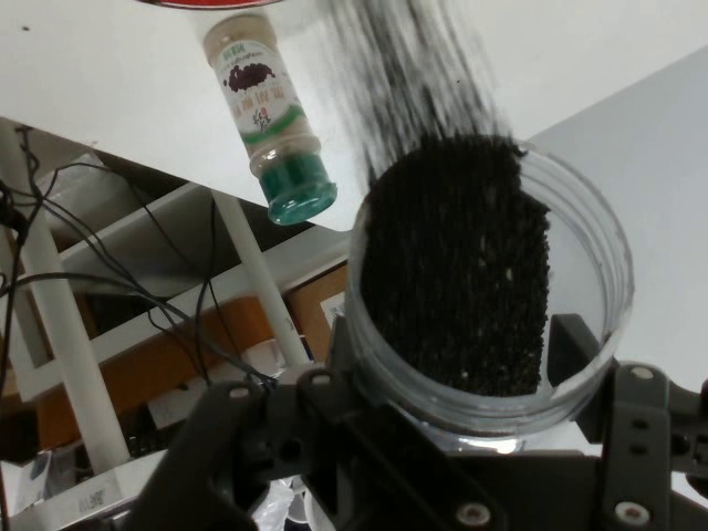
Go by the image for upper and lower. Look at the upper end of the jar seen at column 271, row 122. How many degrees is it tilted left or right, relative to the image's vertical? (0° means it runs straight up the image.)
20 degrees left
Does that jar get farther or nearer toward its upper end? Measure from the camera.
farther
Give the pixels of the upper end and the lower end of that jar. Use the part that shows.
column 233, row 16 and column 306, row 220
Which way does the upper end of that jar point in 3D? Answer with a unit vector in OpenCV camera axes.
[-0.33, -0.92, 0.18]
